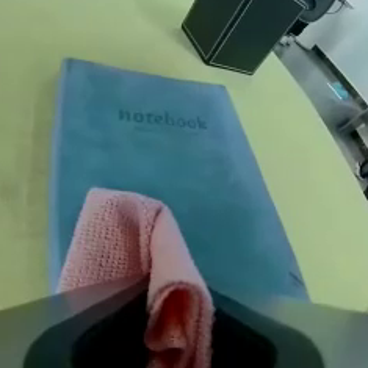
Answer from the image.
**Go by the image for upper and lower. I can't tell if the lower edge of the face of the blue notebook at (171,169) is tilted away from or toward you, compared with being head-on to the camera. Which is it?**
toward

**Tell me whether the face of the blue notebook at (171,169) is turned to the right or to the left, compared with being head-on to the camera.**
right

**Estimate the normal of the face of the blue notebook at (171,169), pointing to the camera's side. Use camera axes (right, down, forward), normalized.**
(0.44, -0.44, -0.78)

